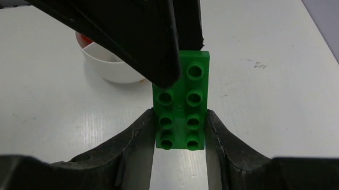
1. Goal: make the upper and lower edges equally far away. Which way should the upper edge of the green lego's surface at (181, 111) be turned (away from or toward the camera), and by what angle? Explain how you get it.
Normal (right, down, forward): x=-0.06, y=0.49, z=-0.87
Result: Turn it 33 deg away from the camera
